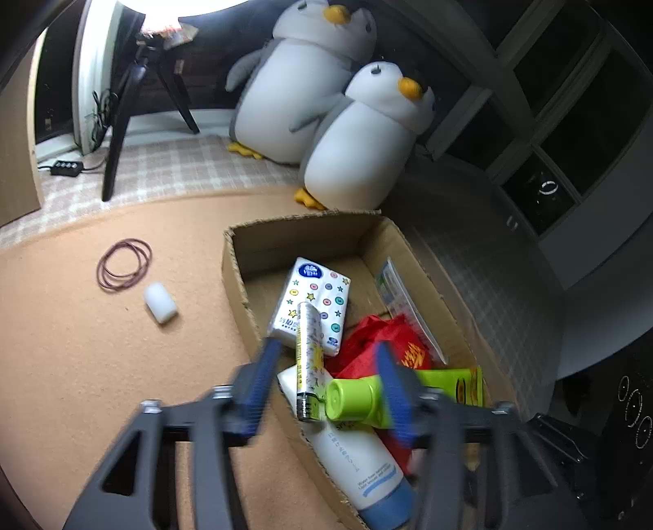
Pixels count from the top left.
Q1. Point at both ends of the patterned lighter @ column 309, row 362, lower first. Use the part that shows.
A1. column 310, row 421 and column 309, row 302

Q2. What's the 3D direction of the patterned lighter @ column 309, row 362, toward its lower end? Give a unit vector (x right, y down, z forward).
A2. [0.03, 0.75, -0.66]

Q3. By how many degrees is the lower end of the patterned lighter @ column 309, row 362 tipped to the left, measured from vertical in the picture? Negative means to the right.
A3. 0

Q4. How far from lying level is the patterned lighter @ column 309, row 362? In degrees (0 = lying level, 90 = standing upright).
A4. 4°

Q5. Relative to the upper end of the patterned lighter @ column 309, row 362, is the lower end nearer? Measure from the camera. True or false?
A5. true

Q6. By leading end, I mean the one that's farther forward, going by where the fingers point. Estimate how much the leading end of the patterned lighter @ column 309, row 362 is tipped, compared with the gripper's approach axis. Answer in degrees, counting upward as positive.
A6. 37

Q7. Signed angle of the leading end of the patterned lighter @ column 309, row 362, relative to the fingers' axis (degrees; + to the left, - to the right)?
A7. 2

